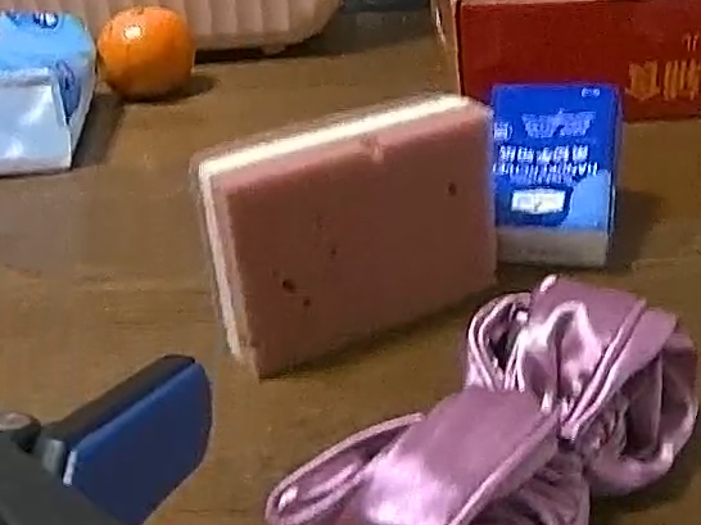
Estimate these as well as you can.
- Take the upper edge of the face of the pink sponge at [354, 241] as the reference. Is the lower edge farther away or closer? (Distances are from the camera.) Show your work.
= Normal (right, down, forward): [0.49, 0.36, -0.79]
Result: Farther away.
